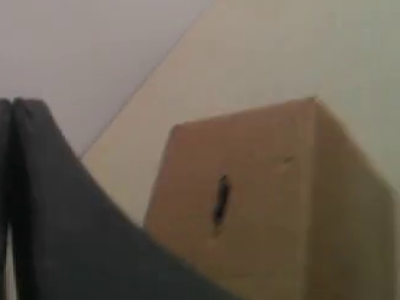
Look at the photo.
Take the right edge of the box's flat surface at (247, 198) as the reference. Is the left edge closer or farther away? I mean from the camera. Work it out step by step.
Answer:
Normal (right, down, forward): (-0.53, -0.64, -0.55)
Result: farther away
